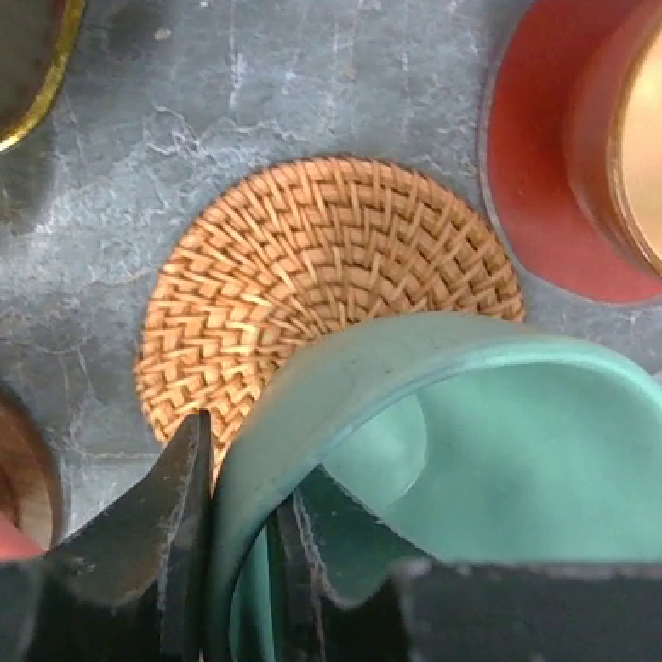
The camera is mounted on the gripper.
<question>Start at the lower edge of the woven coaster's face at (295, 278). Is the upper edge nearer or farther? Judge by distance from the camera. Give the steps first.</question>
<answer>Normal (right, down, forward): x=0.09, y=0.23, z=-0.97
Result: nearer</answer>
